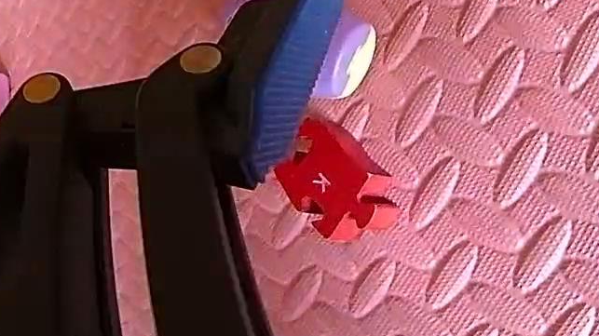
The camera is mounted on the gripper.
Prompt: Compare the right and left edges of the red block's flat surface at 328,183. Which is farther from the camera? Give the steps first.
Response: Normal (right, down, forward): (-0.63, -0.10, -0.77)
Result: The left edge

